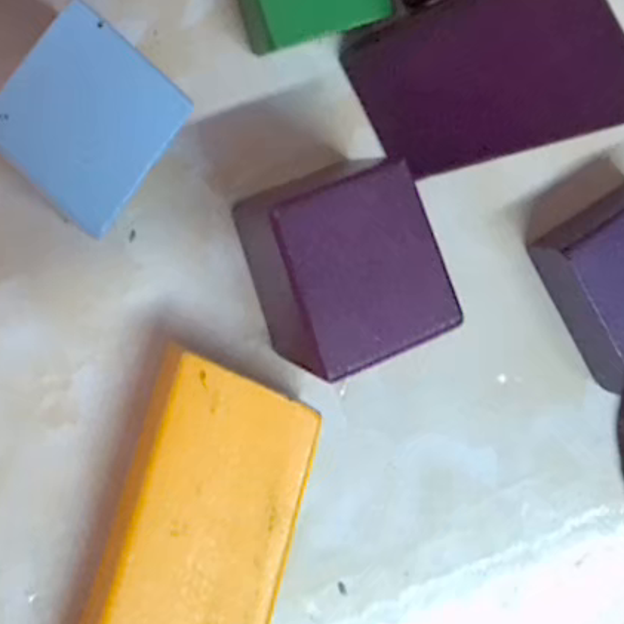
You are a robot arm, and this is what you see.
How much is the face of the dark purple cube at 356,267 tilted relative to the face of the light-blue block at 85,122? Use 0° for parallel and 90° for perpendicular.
1°
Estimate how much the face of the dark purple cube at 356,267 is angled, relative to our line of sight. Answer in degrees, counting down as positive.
2
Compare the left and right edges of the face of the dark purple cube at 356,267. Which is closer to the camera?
left
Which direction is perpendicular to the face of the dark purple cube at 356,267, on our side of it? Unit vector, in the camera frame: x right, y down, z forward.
x=0.30, y=0.07, z=-0.95
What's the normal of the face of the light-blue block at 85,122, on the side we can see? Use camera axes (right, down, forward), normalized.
x=0.31, y=0.09, z=-0.95
